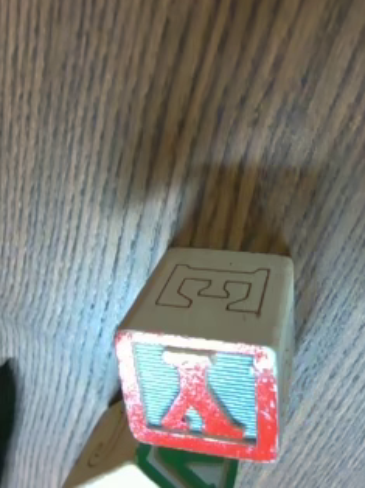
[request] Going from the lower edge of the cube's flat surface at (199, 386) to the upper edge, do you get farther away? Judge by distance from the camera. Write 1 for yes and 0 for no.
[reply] 0
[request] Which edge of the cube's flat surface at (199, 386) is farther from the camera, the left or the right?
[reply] the left edge
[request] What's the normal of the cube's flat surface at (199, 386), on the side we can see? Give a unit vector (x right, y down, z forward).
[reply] [-0.28, 0.48, -0.83]
